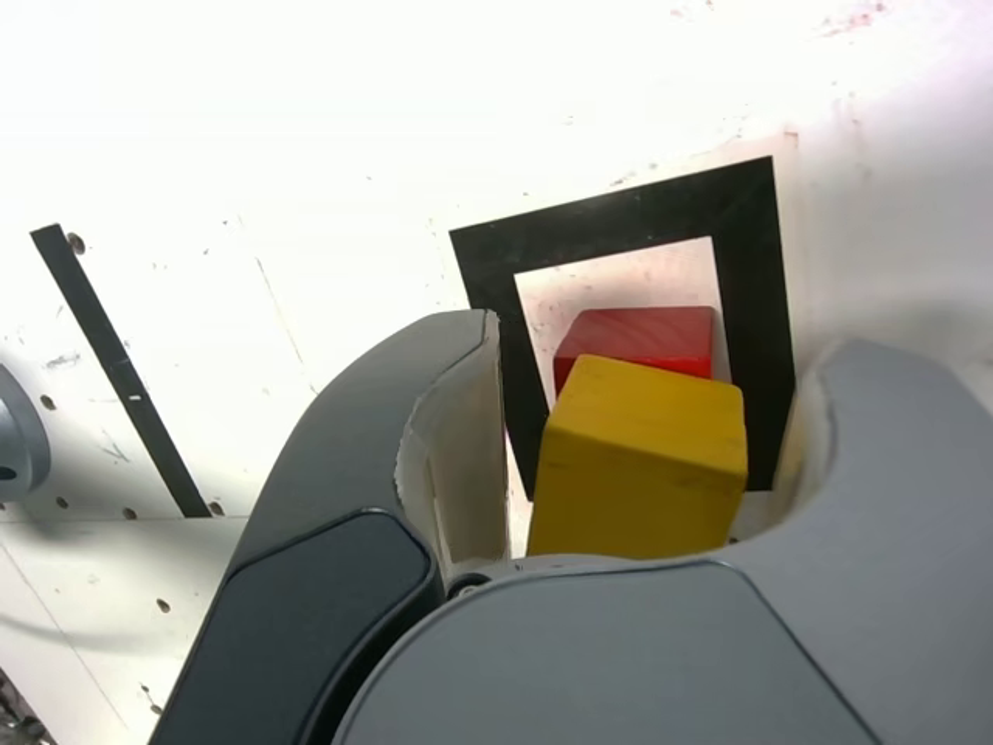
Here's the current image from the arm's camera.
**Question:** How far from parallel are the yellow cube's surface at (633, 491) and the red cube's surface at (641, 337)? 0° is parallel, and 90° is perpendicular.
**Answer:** 82°

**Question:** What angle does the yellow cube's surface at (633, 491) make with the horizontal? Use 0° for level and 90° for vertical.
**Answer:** 7°

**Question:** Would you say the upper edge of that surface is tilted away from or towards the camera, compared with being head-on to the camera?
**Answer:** towards the camera

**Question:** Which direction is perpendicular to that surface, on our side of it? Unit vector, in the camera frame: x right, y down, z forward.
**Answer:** x=-0.31, y=0.30, z=-0.90

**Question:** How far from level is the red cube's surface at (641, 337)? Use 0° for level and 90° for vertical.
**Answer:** 89°

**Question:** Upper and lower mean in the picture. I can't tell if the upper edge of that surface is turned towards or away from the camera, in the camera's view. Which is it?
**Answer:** away from the camera

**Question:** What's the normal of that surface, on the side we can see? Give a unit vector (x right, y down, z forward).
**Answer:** x=-0.15, y=-0.90, z=-0.40

